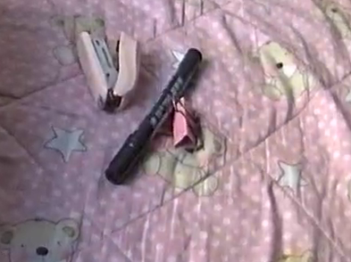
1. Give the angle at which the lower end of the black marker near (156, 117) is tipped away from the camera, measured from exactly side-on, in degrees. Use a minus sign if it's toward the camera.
-39
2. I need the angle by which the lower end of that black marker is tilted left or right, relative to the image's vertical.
35 deg left
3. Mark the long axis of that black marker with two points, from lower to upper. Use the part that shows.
(108, 181) and (199, 51)
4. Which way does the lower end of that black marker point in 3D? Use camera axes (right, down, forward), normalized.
[-0.45, 0.64, -0.62]
